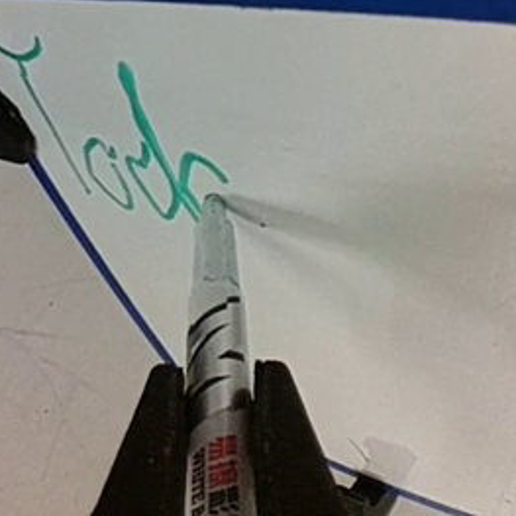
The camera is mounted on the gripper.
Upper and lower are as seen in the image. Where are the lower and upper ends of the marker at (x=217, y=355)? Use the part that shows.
(x=219, y=515) and (x=216, y=195)
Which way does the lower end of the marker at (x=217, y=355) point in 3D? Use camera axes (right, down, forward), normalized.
x=0.06, y=0.53, z=-0.85
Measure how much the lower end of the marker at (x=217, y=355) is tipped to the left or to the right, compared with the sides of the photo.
Right by 1 degree.
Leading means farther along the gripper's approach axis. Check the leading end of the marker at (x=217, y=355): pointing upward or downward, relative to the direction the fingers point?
Down.
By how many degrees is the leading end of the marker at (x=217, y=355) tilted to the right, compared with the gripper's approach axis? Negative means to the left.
-1
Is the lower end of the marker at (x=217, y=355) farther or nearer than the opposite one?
Nearer.
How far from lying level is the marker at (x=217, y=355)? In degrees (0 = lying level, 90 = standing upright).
31 degrees.
